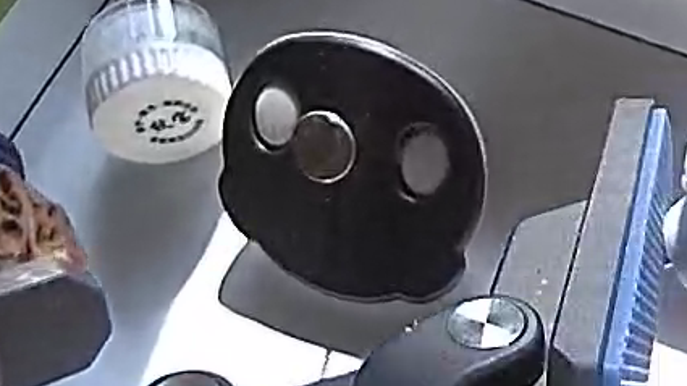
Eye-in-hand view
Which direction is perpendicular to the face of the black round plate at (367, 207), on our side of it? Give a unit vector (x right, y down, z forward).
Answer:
(-0.47, 0.12, -0.87)
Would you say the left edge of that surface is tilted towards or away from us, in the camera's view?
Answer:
Away.
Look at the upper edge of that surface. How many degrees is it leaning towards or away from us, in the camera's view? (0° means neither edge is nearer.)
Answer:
9° towards.
